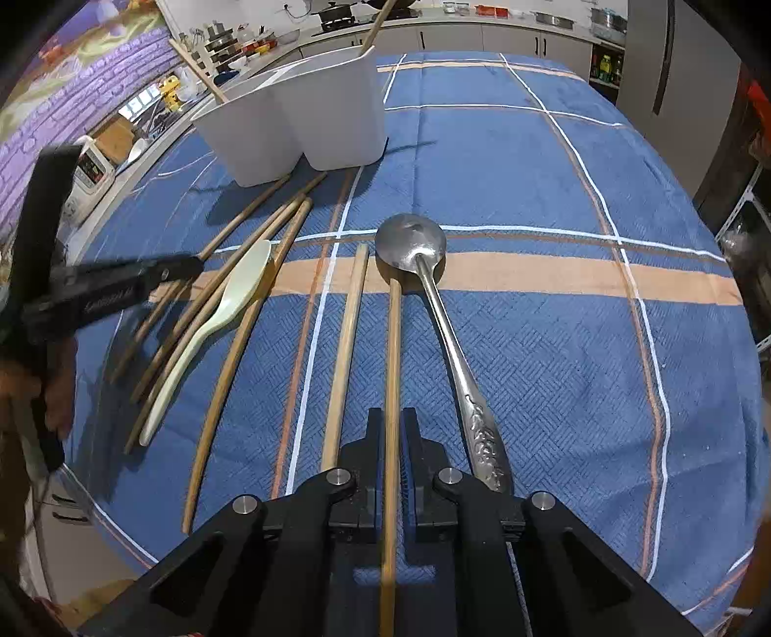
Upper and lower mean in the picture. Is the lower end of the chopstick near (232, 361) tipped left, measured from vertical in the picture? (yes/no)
Yes
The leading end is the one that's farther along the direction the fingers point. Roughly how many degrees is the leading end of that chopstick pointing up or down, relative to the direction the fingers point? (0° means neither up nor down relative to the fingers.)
Up by 54°
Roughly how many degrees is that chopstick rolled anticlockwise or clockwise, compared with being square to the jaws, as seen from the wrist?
Clockwise by 18°
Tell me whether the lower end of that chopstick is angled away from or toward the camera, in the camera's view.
Toward
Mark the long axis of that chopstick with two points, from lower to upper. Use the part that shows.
(185, 533) and (312, 199)
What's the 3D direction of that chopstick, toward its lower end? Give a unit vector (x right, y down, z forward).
(-0.26, 0.88, -0.41)
